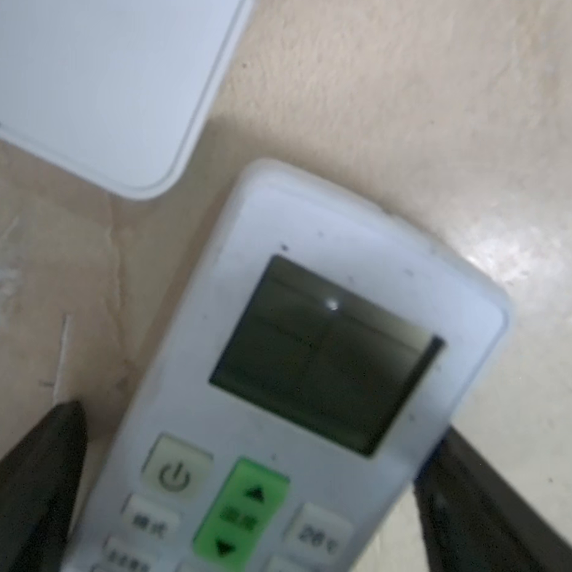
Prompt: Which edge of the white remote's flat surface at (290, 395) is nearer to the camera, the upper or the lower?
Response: The upper edge.

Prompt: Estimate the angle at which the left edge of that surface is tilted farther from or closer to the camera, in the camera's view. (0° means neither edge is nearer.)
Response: 8 degrees closer to the camera.

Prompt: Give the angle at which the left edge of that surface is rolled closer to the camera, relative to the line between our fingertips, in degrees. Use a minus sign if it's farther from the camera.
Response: 0

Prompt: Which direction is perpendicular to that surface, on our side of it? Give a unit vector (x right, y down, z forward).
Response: (0.11, 0.38, -0.92)

